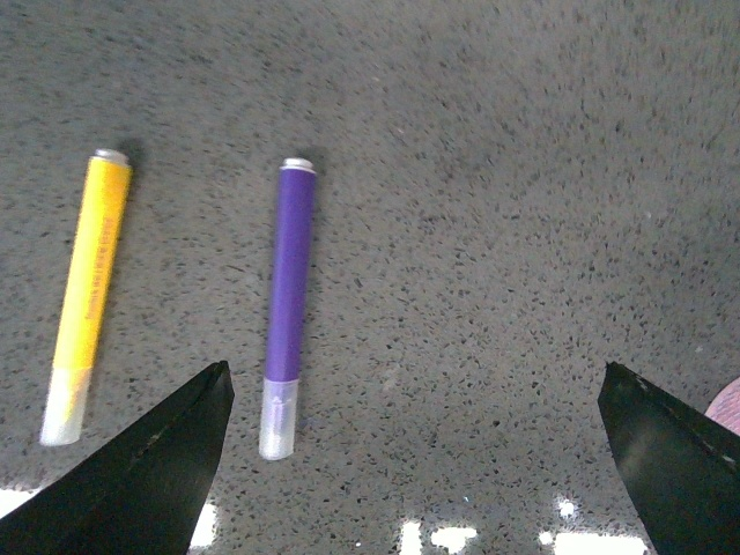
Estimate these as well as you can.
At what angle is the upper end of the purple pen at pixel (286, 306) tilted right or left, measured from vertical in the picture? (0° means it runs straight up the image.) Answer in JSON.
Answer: {"direction": "right", "degrees": 4}
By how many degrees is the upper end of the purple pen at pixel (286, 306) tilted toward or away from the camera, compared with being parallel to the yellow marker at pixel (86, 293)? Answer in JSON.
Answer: {"direction": "away", "degrees": 4}
